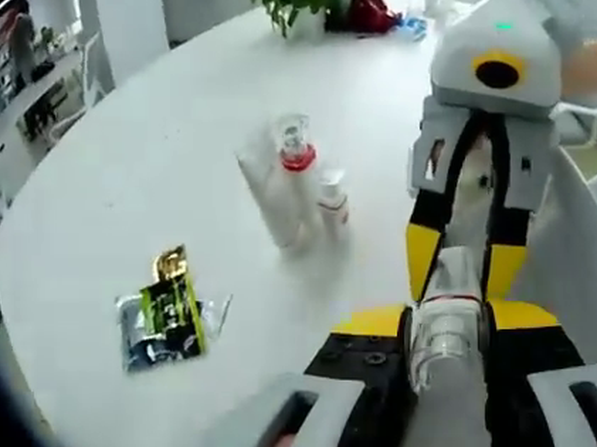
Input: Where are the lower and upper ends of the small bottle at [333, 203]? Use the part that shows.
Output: [338, 236] and [329, 171]
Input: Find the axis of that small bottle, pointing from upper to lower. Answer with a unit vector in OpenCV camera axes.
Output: (0.18, 0.68, 0.71)
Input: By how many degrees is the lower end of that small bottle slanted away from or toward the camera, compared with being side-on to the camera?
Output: away from the camera by 43°
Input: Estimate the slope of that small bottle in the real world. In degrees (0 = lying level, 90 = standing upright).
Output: 83°
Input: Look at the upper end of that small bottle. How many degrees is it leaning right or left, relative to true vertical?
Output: 0°
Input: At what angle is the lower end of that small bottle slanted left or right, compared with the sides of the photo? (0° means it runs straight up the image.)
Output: right by 8°
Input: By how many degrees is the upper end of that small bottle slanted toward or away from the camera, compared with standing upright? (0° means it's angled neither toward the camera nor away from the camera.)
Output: away from the camera by 7°
